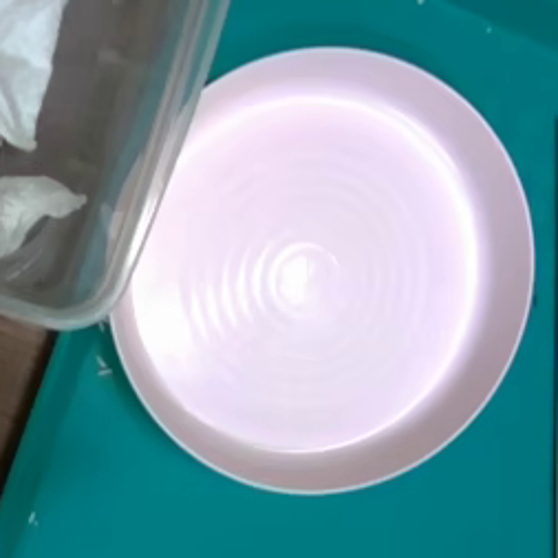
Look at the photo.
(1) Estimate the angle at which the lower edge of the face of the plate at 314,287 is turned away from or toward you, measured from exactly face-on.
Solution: Toward by 1 deg
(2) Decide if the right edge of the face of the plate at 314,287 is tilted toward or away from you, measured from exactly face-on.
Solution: Away
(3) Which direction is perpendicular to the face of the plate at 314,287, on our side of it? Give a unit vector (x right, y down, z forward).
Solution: x=0.38, y=-0.02, z=-0.93
